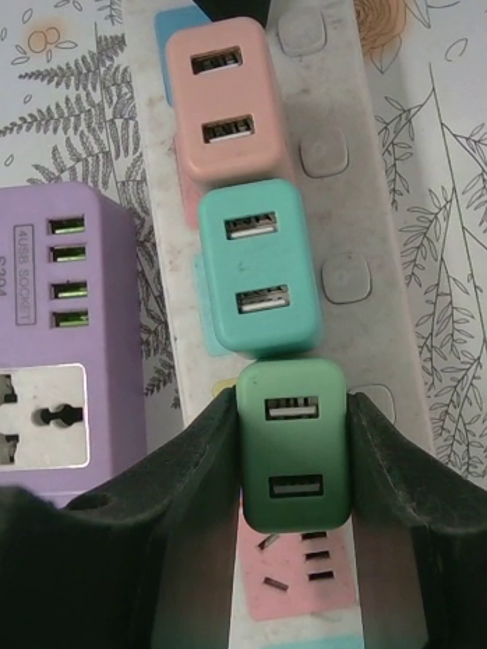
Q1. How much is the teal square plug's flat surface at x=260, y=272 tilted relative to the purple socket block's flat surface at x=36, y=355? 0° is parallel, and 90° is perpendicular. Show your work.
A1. Normal (right, down, forward): (-0.18, -0.06, -0.98)
Other normal: (-0.18, -0.07, -0.98)
Result: 0°

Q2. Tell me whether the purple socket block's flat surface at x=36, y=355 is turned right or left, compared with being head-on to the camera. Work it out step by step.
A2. Normal (right, down, forward): (-0.18, -0.07, -0.98)
Result: Left

